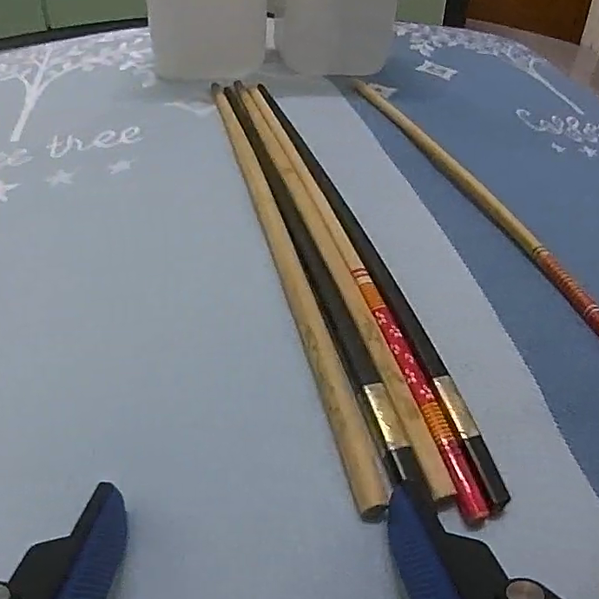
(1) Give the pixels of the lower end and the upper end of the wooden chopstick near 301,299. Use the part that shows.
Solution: 379,518 and 215,84
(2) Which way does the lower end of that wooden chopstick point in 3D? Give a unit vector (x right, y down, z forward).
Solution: [0.27, 0.71, -0.65]
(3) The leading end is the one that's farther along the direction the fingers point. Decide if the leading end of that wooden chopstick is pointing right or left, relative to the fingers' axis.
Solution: left
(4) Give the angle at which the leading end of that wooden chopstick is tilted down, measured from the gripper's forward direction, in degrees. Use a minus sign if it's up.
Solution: -37
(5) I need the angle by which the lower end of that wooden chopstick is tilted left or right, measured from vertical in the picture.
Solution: right by 21°
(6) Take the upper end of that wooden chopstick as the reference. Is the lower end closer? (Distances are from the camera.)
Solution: yes
